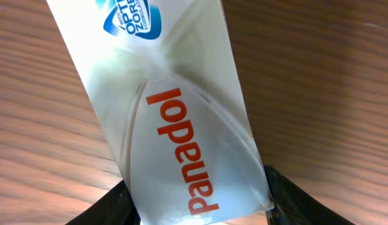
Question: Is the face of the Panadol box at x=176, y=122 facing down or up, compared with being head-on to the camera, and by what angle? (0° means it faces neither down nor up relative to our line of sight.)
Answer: Down by 13 deg.

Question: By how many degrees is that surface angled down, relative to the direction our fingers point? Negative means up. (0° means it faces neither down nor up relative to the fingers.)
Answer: -14

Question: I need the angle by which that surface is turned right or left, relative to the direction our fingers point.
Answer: Right by 2 deg.

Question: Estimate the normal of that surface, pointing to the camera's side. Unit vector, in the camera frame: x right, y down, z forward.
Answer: (0.02, 0.18, -0.98)

